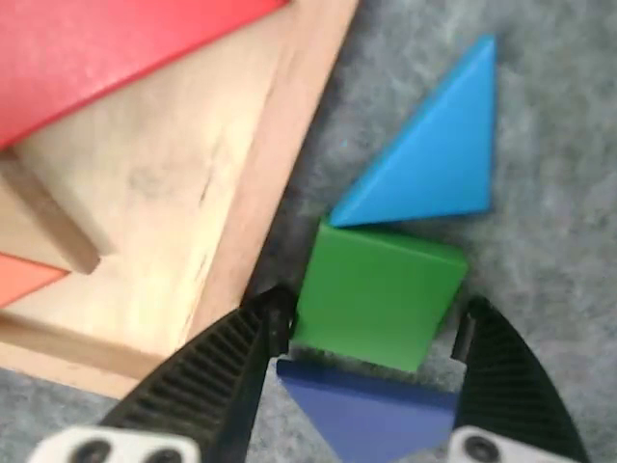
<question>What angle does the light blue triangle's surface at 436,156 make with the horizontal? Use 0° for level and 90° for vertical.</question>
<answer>1°</answer>
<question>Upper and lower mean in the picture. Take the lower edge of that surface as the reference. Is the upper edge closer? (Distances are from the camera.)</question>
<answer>Yes</answer>
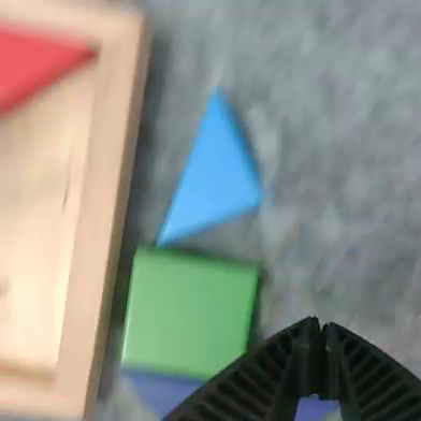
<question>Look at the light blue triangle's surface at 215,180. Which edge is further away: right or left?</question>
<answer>Left</answer>
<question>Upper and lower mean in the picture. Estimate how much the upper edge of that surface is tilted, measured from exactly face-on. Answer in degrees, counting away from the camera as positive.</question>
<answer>0</answer>
